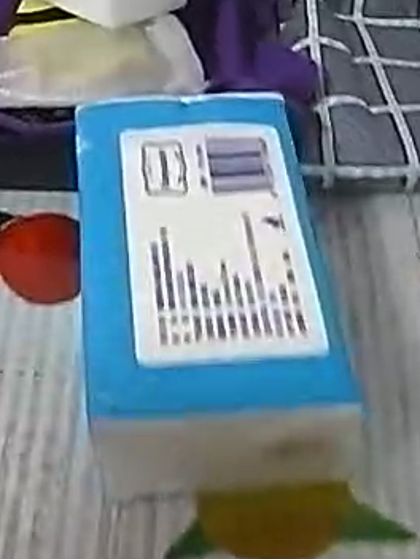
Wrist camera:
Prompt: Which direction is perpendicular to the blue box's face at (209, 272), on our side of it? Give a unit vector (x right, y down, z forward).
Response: (0.04, -0.63, -0.77)

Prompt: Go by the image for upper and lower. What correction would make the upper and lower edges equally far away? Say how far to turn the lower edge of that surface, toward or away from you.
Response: Turn it 40° away from me

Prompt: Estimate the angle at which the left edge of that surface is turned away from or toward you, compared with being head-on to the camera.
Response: 3° toward

